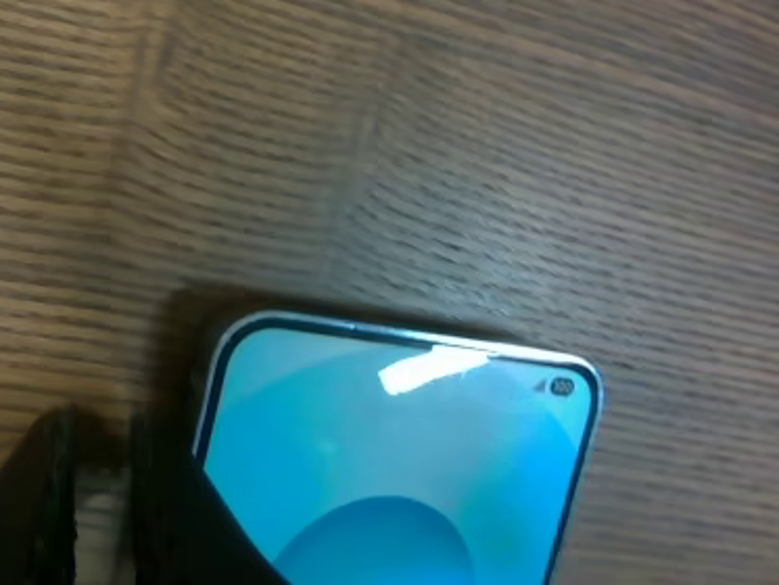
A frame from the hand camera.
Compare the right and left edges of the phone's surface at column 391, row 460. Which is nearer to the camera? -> Left
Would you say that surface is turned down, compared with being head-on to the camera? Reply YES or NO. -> YES
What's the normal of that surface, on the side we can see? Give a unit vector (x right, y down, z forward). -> [0.54, 0.22, -0.81]
